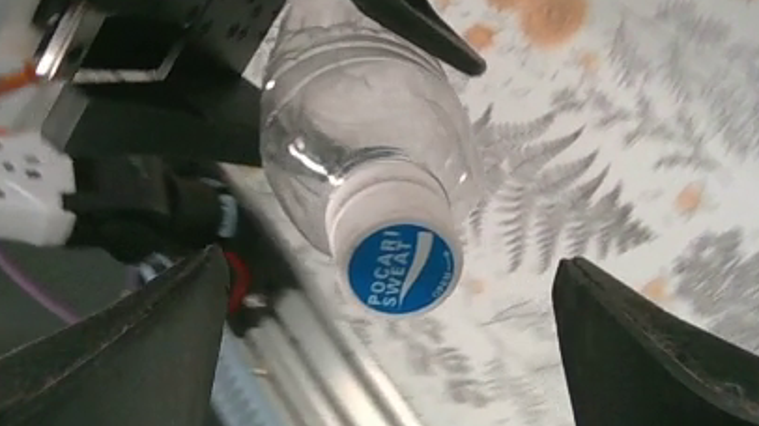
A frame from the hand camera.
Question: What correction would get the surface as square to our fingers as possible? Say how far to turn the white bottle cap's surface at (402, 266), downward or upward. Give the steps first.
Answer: Normal (right, down, forward): [0.10, 0.45, -0.89]
Fingers: [0.02, -0.80, 0.61]
Result: turn it 26° down

